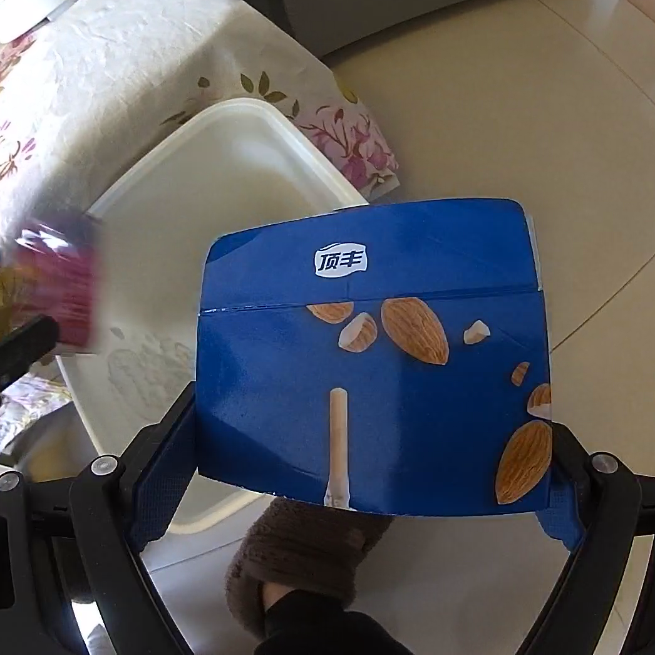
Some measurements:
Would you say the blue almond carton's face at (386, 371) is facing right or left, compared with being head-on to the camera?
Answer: left
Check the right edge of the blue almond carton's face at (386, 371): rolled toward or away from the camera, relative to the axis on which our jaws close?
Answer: toward
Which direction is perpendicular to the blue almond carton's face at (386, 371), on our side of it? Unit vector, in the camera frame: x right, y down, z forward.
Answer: x=-0.36, y=-0.16, z=-0.92
